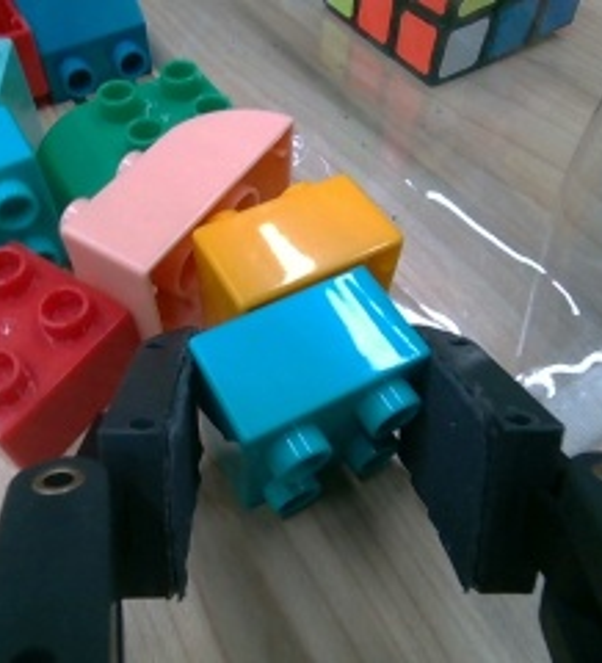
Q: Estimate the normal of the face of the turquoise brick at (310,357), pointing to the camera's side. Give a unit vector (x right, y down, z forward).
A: [0.02, -0.49, -0.87]
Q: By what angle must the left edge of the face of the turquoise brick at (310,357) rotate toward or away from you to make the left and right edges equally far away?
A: Turn it 2 deg away from me.
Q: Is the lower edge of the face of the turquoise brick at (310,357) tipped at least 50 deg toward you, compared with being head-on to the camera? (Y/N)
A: N
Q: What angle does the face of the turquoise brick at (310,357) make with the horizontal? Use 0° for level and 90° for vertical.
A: 5 deg.
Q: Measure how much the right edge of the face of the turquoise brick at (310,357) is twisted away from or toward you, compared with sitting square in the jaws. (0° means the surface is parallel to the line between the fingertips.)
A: 4 deg toward.
